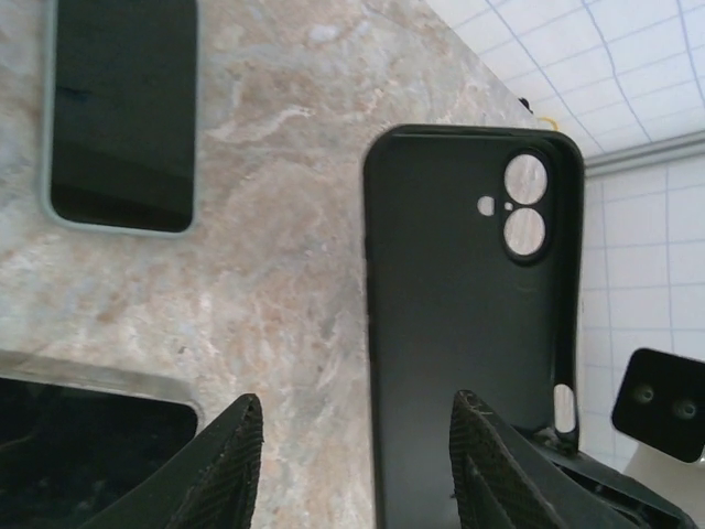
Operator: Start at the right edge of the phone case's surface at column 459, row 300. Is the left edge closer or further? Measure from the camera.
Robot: closer
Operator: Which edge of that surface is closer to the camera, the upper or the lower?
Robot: upper
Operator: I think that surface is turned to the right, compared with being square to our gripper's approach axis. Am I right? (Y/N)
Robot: Y
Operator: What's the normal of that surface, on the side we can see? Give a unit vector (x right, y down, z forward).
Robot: x=0.36, y=0.08, z=-0.93
